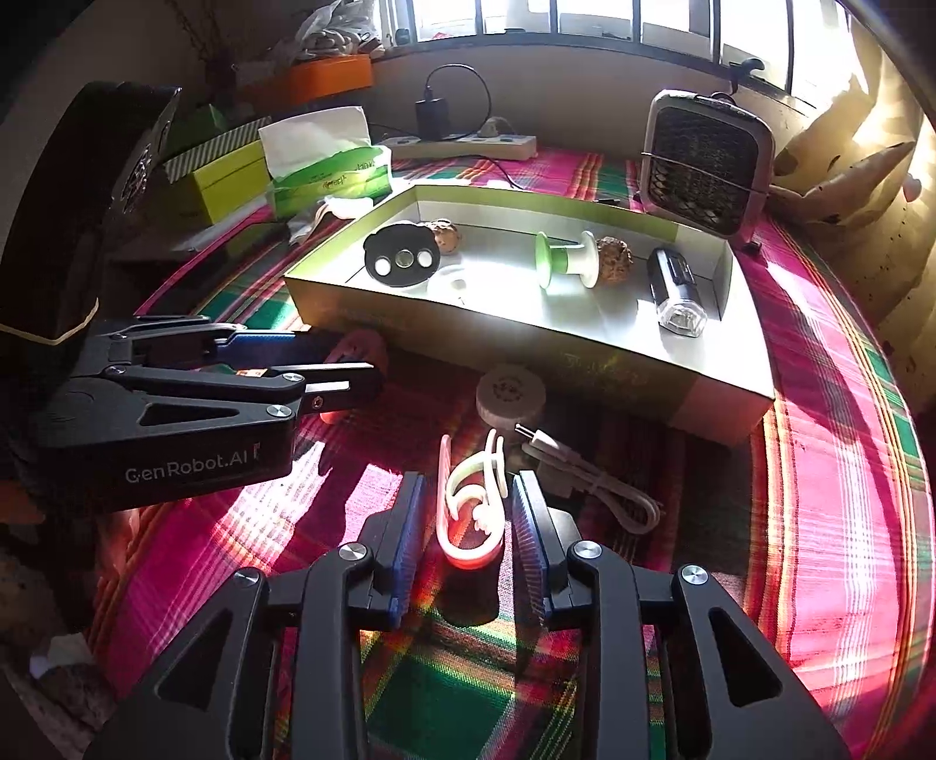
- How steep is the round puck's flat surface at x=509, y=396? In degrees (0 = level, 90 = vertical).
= 2 deg
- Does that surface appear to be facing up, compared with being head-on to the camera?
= yes
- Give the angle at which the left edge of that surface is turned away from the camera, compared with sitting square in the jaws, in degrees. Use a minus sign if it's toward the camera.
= 6
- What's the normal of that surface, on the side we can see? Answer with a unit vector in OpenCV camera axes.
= (-0.09, -0.63, -0.77)
